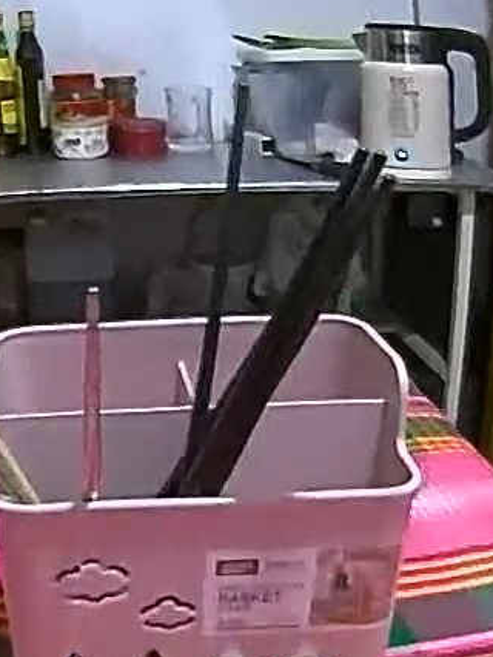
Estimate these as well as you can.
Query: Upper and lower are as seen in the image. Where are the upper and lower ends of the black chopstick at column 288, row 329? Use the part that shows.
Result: column 383, row 156 and column 189, row 501
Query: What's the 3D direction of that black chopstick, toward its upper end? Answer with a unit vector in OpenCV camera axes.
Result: (0.45, -0.82, -0.36)
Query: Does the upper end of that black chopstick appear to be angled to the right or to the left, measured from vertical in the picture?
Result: Right
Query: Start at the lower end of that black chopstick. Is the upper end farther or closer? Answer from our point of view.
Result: Closer
